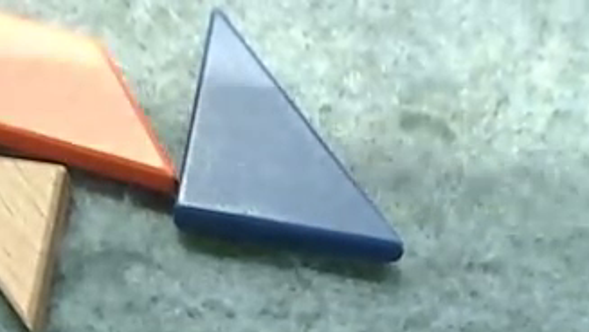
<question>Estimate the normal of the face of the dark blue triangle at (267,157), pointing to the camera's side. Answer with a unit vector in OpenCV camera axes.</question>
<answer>[0.08, -0.44, -0.89]</answer>
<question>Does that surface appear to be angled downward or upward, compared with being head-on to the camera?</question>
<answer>Up</answer>
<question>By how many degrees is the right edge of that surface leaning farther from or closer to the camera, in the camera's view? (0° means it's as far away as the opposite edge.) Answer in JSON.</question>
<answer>{"direction": "farther", "degrees": 3}</answer>
